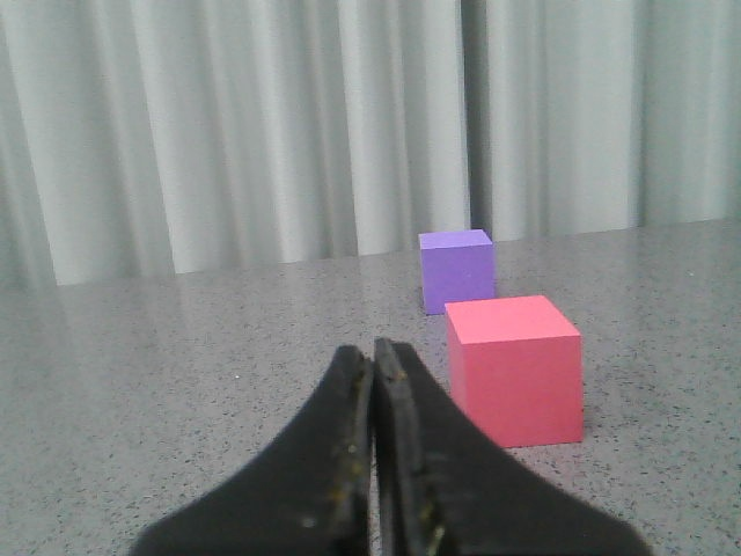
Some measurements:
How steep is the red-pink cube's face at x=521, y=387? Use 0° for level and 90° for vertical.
89°.
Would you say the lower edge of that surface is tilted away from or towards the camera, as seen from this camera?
Away.
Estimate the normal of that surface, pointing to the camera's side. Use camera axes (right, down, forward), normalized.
x=-0.01, y=0.30, z=-0.95
